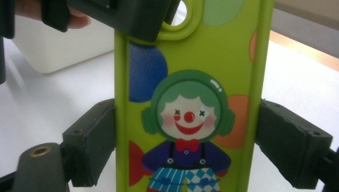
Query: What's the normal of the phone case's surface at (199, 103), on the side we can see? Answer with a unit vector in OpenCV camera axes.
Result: [-0.02, 0.08, -1.00]
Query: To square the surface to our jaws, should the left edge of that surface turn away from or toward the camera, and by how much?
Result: turn it toward the camera by 1 deg
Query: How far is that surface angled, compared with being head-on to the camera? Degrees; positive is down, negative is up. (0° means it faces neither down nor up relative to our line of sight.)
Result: 7
